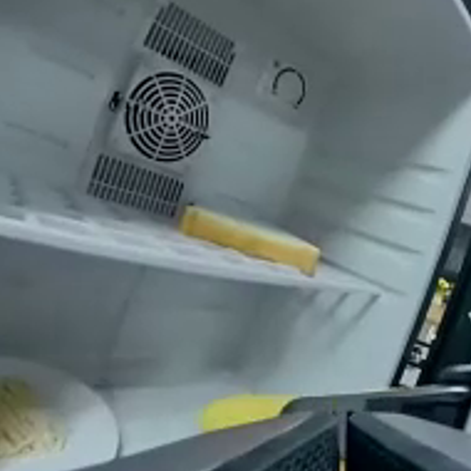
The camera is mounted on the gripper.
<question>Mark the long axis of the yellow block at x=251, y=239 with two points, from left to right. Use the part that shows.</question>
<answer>x=182, y=217 and x=319, y=259</answer>
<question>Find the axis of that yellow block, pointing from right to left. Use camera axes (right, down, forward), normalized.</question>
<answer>(-0.94, -0.29, -0.17)</answer>
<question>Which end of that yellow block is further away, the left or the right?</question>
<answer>the right end</answer>
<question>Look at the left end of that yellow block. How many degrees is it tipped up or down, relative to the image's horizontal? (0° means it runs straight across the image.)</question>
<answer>up by 17 degrees</answer>
